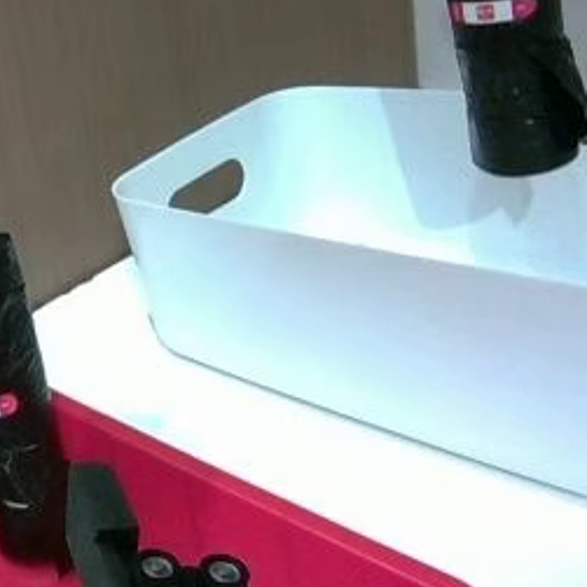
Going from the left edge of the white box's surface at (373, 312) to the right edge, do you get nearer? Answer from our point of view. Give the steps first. Normal (right, down, forward): [-0.58, 0.53, -0.62]
Result: Yep.
